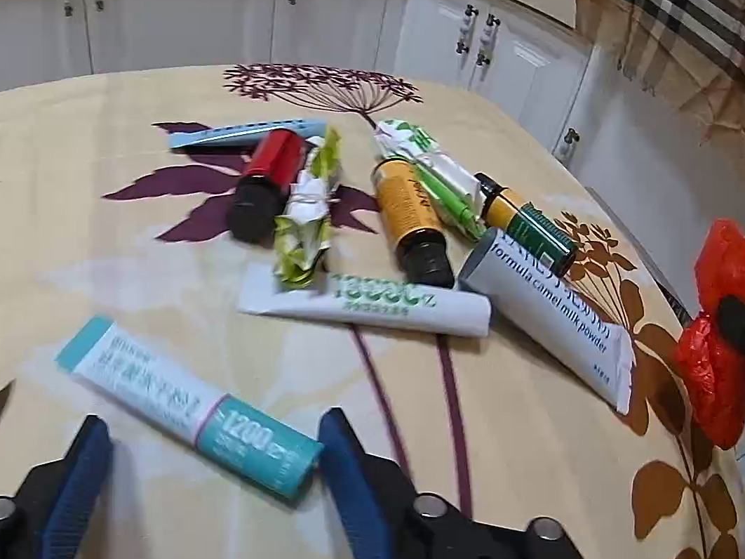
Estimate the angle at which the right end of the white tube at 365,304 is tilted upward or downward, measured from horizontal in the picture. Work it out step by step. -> Ends: right 490,315; left 238,295
Result: 5° downward
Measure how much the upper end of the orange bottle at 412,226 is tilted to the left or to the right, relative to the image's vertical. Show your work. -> Ends: upper 384,161; lower 437,293
Result: 22° to the left
